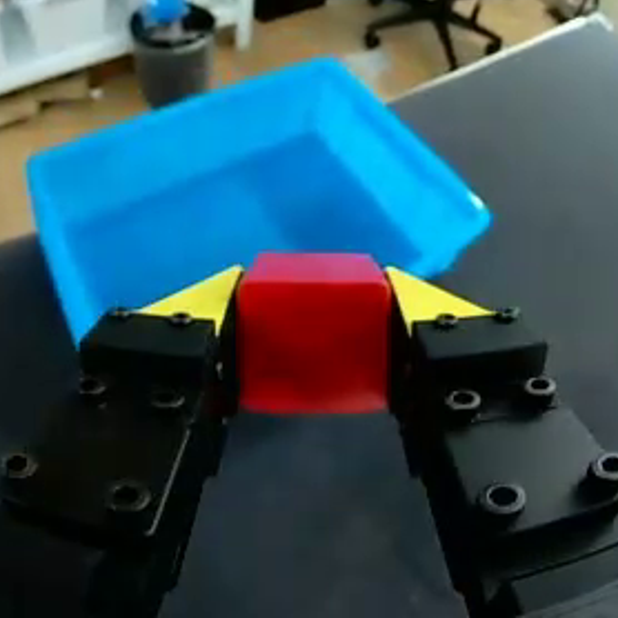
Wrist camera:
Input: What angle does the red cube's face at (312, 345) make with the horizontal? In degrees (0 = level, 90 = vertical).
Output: 41 deg.
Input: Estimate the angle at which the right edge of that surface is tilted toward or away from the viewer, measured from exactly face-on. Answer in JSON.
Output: {"direction": "none", "degrees": 0}
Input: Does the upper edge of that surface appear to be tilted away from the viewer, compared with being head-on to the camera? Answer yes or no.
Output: No.
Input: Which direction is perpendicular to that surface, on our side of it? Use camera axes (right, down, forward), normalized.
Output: x=0.00, y=0.33, z=-0.95
